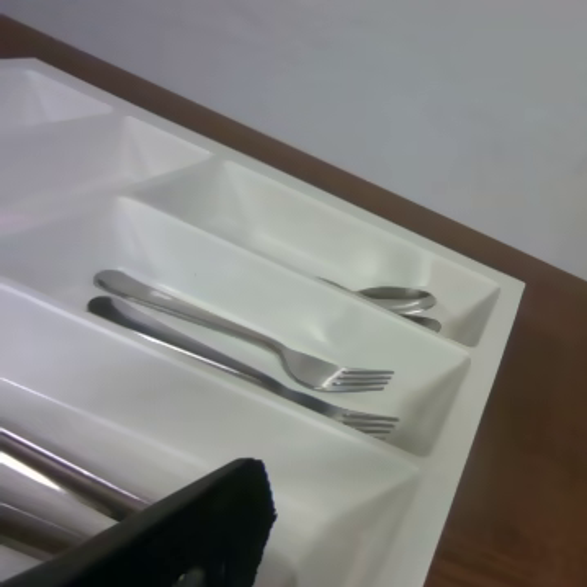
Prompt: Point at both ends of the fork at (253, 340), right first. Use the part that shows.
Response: (381, 398) and (98, 271)

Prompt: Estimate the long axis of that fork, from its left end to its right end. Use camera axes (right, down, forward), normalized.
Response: x=0.85, y=0.41, z=-0.34

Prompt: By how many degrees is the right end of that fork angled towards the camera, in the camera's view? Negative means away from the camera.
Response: 22

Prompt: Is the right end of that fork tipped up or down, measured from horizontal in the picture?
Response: down

